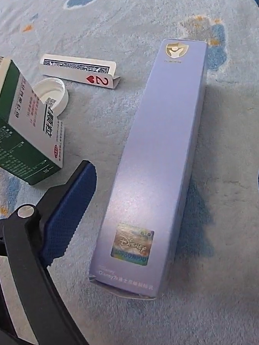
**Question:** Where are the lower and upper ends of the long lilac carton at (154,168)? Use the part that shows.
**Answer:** (125,297) and (186,37)

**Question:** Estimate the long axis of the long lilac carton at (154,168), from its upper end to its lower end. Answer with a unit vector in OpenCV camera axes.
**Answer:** (-0.26, 0.92, -0.29)

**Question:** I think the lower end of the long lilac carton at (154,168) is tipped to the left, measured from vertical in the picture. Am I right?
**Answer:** Yes.

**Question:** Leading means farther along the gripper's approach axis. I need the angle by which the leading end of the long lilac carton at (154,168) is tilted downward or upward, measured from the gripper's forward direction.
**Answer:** Upward by 38°.

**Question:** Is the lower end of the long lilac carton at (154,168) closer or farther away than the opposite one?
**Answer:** Closer.

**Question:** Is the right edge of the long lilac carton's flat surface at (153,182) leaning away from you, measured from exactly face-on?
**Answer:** No.

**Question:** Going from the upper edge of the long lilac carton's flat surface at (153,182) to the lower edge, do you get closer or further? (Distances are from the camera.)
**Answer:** Closer.

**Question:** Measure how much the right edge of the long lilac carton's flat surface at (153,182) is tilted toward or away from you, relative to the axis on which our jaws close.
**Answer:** Toward me by 3°.

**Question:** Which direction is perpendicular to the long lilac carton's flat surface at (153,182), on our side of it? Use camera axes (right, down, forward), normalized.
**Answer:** (-0.22, -0.35, -0.91)

